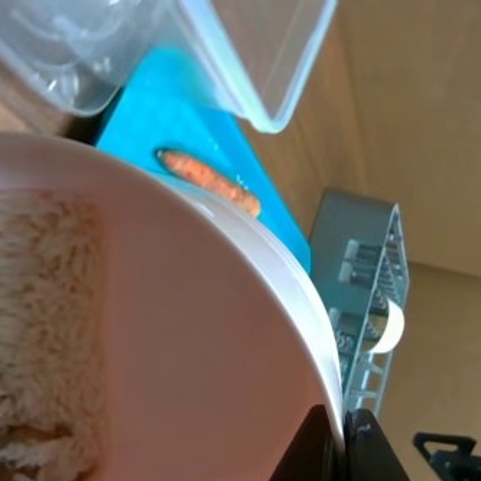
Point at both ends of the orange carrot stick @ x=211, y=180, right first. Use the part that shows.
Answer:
x=263, y=207 and x=156, y=152
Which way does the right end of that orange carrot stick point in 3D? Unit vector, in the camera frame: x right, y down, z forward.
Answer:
x=0.56, y=0.21, z=0.80
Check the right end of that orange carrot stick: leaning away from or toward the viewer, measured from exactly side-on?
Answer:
Away.
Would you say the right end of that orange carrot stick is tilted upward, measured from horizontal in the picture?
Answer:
No.
